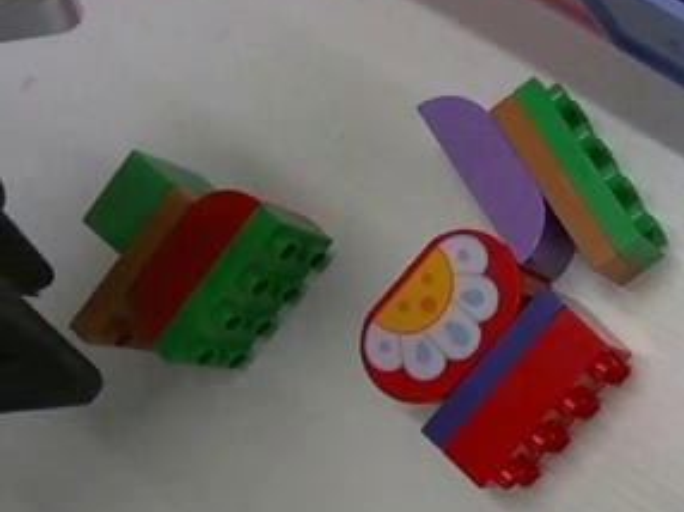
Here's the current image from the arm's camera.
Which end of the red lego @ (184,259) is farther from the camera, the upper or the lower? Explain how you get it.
Ends: upper (236,185); lower (131,334)
Axis, lower to upper (right, down, forward): (0.57, -0.80, -0.19)
Result: the lower end
